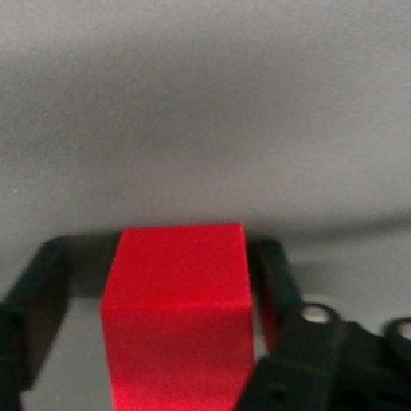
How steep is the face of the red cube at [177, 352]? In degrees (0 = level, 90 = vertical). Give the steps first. Normal (right, down, forward): [-0.03, 0.46, -0.89]
Up: [0.01, 0.45, -0.89]
Result: 2 degrees
